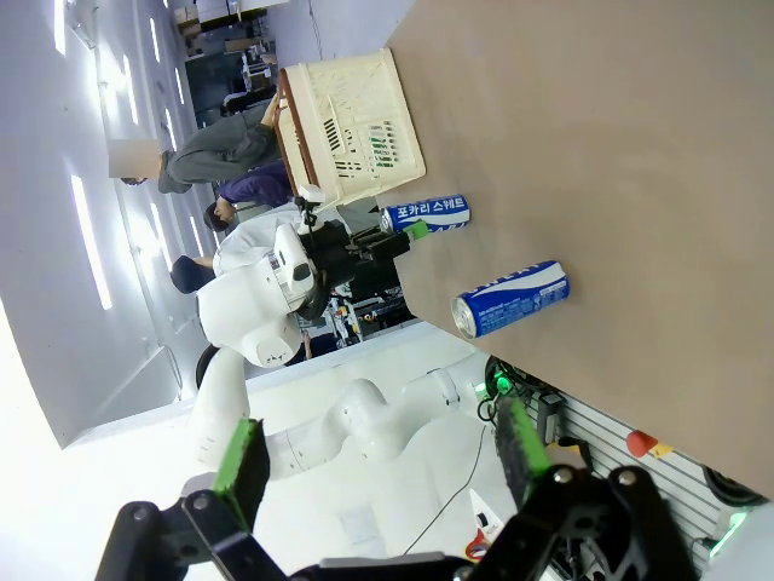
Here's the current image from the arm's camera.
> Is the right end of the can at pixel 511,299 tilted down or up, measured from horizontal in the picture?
Up
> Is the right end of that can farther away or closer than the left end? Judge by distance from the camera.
Farther away
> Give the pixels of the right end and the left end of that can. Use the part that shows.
566,274 and 455,323
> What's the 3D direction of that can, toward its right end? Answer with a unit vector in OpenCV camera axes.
[0.91, -0.35, 0.21]
